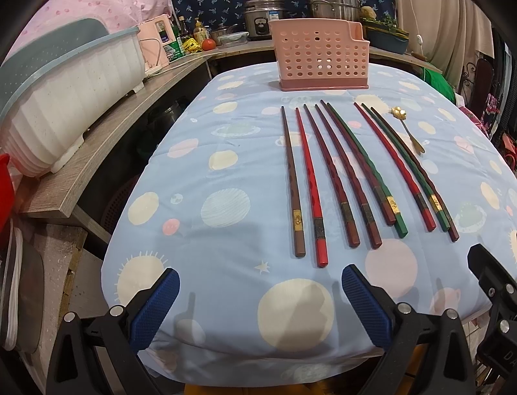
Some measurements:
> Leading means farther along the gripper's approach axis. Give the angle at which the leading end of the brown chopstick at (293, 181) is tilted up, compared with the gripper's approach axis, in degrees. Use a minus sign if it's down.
39
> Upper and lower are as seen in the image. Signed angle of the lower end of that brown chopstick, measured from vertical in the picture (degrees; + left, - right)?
-7
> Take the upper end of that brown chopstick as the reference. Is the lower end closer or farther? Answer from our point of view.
Closer.
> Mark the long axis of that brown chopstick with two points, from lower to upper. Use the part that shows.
(300, 257) and (282, 106)
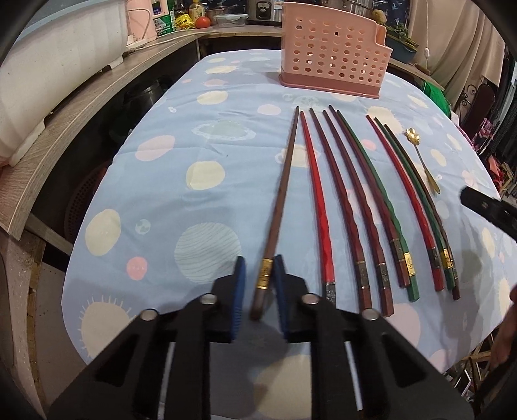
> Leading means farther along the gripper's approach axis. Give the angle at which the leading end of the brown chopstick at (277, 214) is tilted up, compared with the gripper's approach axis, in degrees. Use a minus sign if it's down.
43
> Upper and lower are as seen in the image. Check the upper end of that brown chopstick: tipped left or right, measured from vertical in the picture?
Right.
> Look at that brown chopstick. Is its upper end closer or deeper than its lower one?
Deeper.
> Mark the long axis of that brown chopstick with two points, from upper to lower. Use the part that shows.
(297, 106) and (254, 320)
